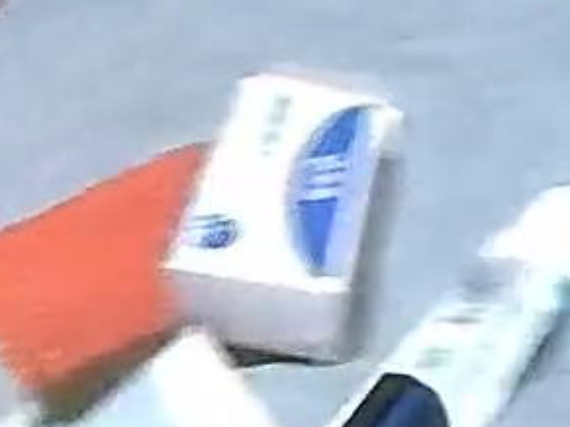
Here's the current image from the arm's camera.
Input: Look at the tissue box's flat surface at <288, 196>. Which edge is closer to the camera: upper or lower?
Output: lower
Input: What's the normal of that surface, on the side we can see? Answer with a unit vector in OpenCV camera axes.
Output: [0.03, -0.76, -0.65]
